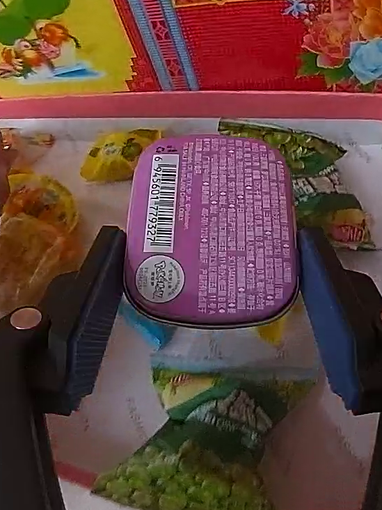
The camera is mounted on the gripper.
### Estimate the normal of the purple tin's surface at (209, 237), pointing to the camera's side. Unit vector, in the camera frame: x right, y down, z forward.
x=-0.04, y=-0.33, z=-0.94

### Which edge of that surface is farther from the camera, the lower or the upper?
upper

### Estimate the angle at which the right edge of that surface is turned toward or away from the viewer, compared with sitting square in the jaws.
0°

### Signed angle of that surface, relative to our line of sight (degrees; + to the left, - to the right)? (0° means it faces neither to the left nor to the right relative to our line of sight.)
0

